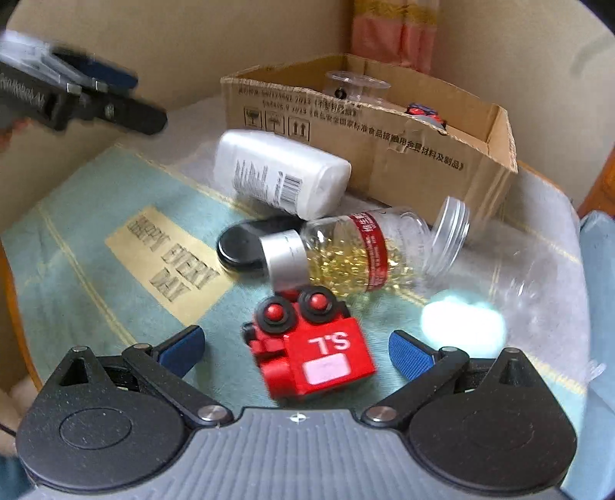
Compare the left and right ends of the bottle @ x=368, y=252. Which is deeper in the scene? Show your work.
Ends: right x=471, y=242; left x=263, y=262
Axis, left to right (right, down, forward): x=0.98, y=-0.10, z=0.17
Result: Right.
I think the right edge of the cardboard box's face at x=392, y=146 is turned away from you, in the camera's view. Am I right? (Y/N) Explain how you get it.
Normal (right, down, forward): x=-0.53, y=0.61, z=-0.58
Result: N
